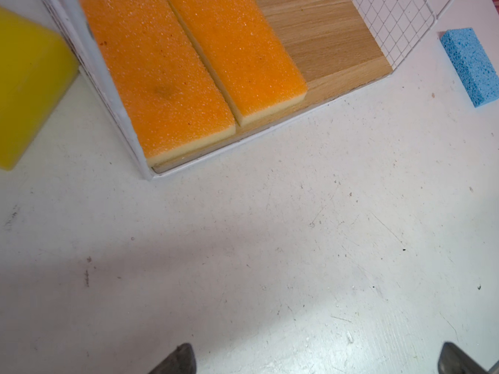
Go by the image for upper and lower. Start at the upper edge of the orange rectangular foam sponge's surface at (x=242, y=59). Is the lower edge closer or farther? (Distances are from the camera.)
Closer.
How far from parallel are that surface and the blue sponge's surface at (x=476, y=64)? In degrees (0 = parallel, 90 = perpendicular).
1 degree.
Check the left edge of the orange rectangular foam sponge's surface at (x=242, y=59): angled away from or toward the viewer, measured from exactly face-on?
Toward the viewer.
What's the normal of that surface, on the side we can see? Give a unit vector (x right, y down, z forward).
(0.16, -0.34, -0.93)
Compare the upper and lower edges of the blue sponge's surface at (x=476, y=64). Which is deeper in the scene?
The upper edge.
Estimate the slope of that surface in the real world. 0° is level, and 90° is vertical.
1 degree.
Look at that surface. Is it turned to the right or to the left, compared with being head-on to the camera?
To the right.
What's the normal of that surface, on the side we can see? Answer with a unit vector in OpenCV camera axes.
(0.14, -0.34, -0.93)
